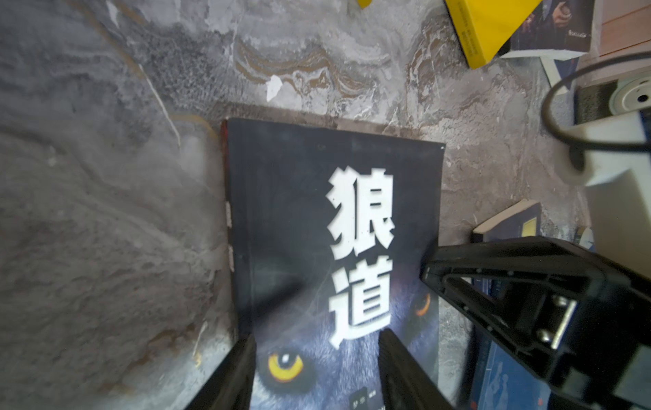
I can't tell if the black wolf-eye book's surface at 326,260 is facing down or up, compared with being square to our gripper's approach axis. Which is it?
Up.
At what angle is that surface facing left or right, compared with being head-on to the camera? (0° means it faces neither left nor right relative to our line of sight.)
33 degrees right.
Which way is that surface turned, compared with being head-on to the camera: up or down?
Down.
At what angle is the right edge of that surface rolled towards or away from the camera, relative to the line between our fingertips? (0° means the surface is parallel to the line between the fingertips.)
30 degrees away from the camera.
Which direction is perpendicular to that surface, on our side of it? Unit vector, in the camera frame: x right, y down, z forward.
(0.53, 0.08, -0.85)
